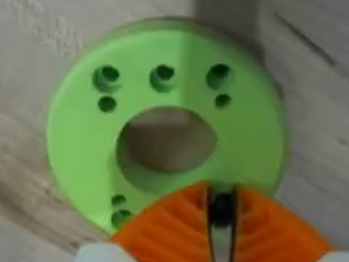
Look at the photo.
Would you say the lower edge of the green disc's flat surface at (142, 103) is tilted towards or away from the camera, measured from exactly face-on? away from the camera
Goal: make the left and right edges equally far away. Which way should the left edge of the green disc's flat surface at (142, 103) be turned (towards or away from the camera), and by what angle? turn it 6° towards the camera
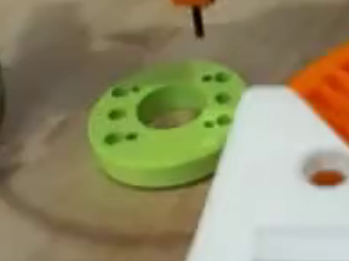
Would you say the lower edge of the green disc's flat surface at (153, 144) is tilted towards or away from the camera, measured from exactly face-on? towards the camera
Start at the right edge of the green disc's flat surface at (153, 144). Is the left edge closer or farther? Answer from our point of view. farther
